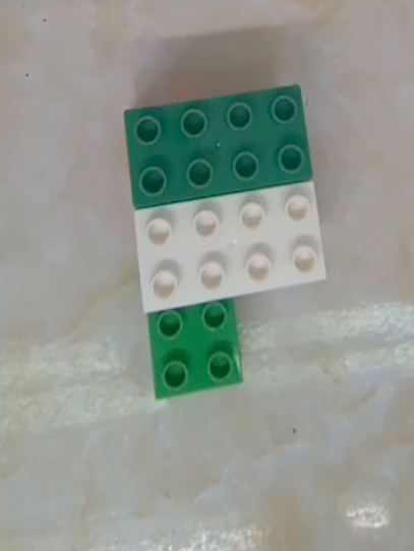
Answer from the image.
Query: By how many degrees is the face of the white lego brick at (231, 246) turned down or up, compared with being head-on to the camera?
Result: Down by 8°.
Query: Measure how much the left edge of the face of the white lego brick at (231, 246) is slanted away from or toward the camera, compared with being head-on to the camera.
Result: Toward by 3°.
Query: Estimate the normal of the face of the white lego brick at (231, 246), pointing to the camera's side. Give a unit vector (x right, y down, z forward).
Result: x=0.02, y=0.17, z=-0.98
